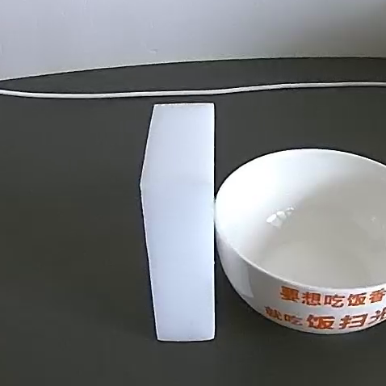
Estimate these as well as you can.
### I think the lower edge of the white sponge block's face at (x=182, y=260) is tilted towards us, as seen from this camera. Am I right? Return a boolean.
False

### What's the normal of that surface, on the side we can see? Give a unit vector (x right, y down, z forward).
[0.03, 0.58, -0.81]

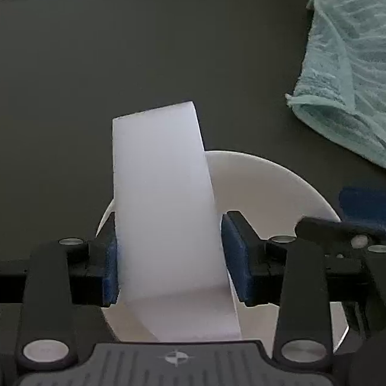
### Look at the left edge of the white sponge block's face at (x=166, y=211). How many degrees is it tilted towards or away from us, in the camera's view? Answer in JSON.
{"direction": "away", "degrees": 7}

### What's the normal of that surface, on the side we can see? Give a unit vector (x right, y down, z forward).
[-0.07, -0.42, -0.90]

